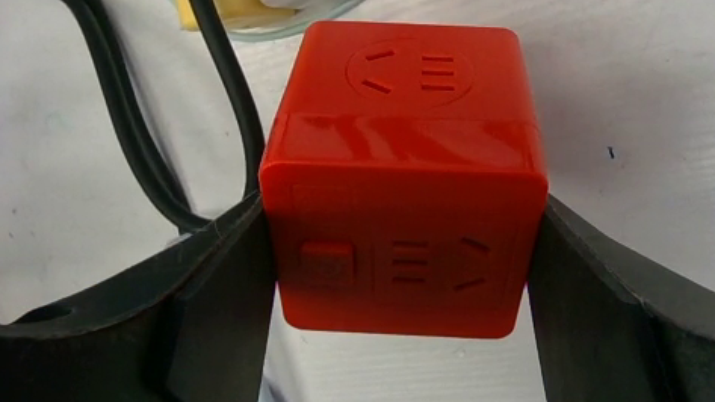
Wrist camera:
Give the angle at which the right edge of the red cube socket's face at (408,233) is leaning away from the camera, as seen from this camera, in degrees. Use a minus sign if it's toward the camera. -6
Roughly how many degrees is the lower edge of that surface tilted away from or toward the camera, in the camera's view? away by 44°
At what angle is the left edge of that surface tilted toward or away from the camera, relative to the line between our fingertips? away by 4°
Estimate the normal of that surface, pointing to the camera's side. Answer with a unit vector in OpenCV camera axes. x=-0.14, y=0.66, z=-0.74
